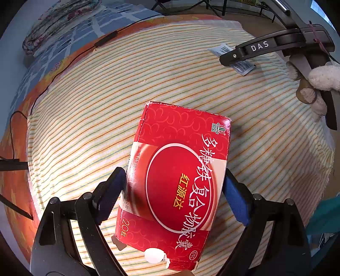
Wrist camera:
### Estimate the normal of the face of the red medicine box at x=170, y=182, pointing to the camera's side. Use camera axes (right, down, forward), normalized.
(-0.06, -0.30, -0.95)

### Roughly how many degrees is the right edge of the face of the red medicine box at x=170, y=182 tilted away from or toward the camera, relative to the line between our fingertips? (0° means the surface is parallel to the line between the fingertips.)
toward by 4°

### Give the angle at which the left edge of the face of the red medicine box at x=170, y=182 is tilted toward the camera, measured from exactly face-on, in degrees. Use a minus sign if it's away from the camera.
-3

